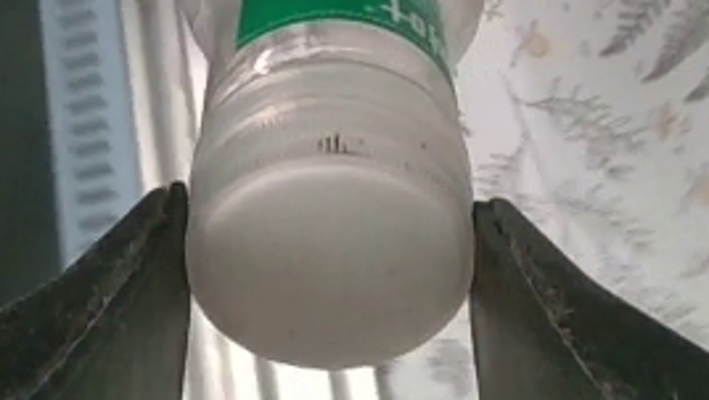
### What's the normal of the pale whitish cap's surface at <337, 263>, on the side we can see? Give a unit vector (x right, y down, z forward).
x=0.03, y=0.61, z=-0.79

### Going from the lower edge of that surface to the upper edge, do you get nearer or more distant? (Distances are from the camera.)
nearer

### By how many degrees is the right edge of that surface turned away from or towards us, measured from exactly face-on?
1° away from us

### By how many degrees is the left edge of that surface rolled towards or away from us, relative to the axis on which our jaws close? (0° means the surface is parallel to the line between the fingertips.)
2° towards us

